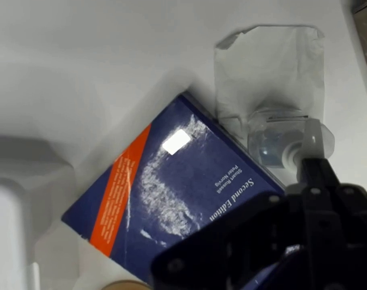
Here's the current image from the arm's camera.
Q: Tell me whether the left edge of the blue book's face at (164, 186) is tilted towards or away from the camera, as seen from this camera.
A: Away
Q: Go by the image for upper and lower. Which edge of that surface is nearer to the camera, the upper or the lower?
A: Upper
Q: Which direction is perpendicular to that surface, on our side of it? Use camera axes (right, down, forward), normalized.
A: (-0.17, 0.20, -0.96)
